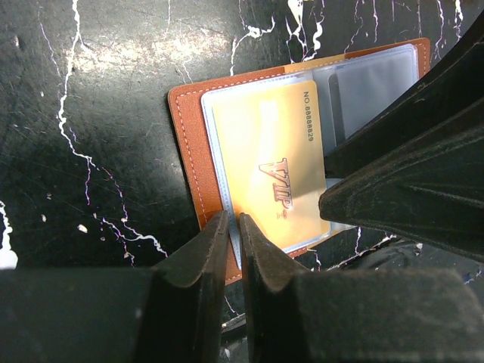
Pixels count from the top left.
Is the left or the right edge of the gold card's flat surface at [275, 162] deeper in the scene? The right edge.
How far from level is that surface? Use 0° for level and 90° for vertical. 5°.
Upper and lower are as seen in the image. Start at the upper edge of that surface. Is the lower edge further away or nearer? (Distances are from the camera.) Further away.
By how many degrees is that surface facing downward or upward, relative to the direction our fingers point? Upward by 36°.
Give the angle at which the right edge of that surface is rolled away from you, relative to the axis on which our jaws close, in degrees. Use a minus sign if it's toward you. 19
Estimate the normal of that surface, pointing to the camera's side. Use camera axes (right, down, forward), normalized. x=0.34, y=0.22, z=-0.91
